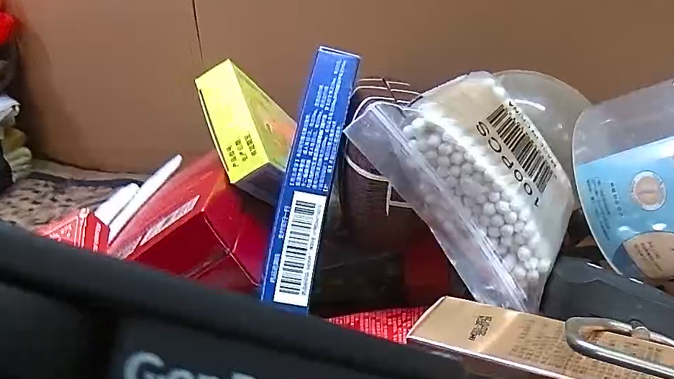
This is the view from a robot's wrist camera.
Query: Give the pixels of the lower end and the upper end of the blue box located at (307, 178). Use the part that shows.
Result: (283, 309) and (339, 49)
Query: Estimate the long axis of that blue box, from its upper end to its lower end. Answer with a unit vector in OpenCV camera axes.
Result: [-0.17, 0.93, -0.34]
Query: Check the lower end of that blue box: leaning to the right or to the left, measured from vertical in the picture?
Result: left
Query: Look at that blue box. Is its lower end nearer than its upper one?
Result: yes
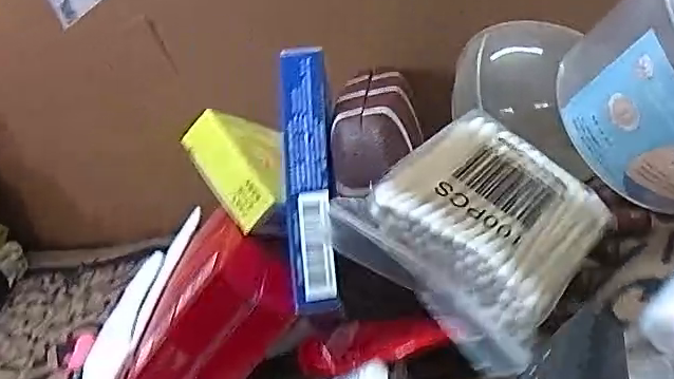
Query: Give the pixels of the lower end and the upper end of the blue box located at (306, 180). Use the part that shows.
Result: (315, 313) and (303, 47)
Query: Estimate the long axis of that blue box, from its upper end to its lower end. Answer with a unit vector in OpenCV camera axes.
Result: [0.07, 0.95, -0.31]
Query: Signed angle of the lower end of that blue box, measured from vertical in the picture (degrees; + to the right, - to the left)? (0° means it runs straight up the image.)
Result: 2
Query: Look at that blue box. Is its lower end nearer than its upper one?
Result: yes
